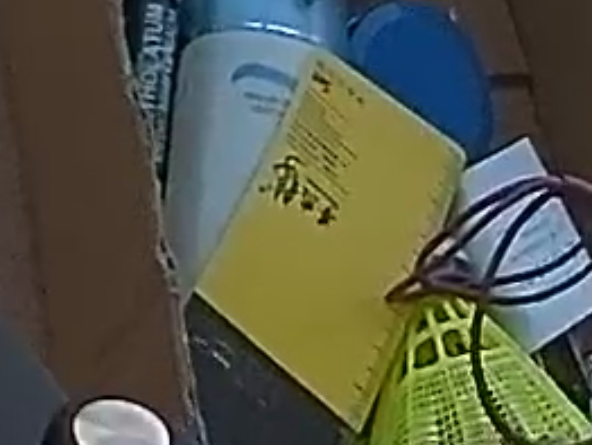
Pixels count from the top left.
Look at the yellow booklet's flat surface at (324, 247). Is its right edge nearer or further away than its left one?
further away
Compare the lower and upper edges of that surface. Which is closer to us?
lower
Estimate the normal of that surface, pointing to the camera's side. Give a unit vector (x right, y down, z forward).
[0.58, -0.34, -0.74]
